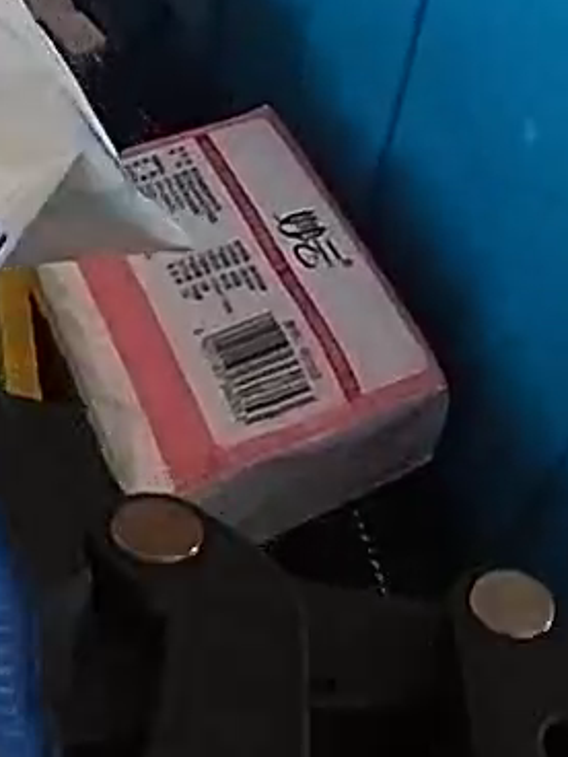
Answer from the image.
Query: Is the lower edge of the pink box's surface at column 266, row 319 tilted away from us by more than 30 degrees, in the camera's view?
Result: No
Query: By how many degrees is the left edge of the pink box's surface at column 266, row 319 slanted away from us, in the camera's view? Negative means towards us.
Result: -3
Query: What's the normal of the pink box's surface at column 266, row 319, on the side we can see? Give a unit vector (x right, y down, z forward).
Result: [0.06, -0.60, -0.80]
